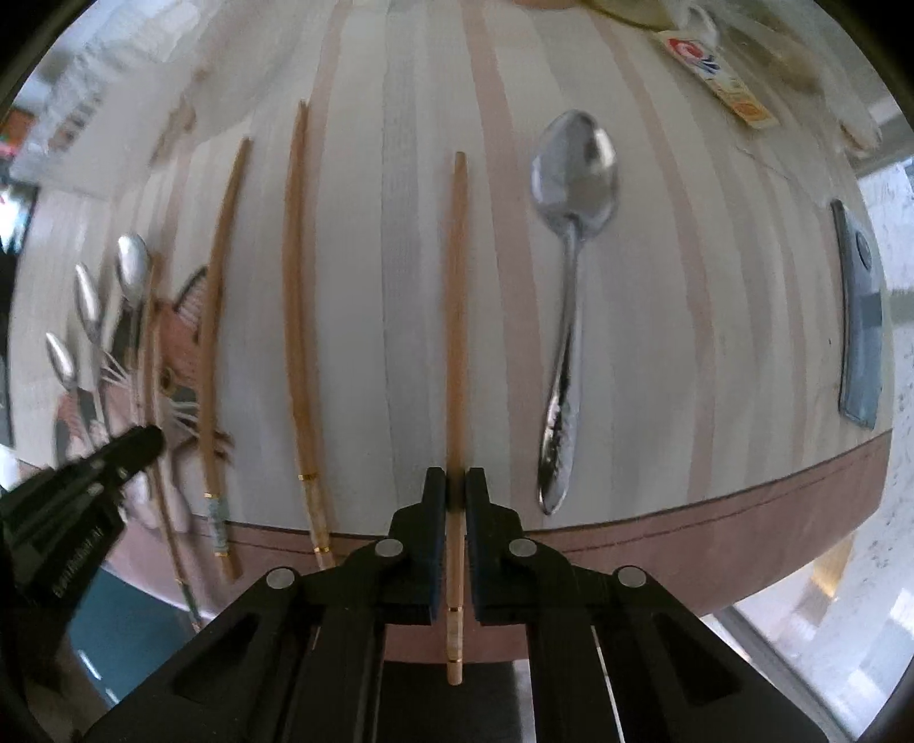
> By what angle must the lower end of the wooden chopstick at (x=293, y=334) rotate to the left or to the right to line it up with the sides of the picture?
Turn it left by 3 degrees
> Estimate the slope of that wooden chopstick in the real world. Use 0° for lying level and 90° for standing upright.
2 degrees
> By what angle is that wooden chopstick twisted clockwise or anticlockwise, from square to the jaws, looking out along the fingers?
Anticlockwise by 7 degrees
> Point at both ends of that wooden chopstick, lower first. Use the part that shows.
(x=330, y=568) and (x=306, y=101)
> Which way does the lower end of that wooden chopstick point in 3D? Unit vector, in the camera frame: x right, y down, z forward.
[0.11, 0.99, -0.03]
